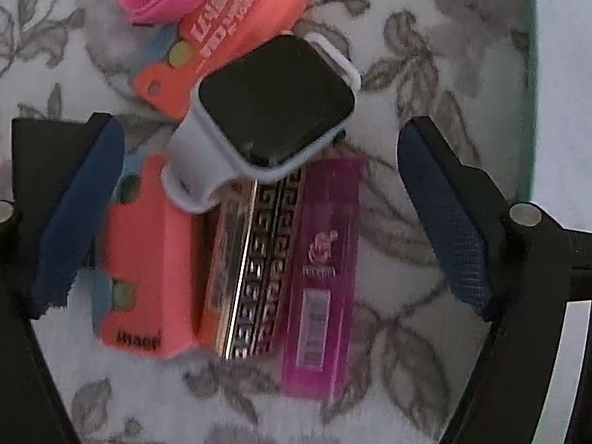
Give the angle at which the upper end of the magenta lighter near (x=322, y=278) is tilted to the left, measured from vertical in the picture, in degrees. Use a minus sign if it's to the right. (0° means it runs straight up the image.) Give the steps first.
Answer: Ends: upper (x=335, y=156); lower (x=305, y=398)
Result: -7
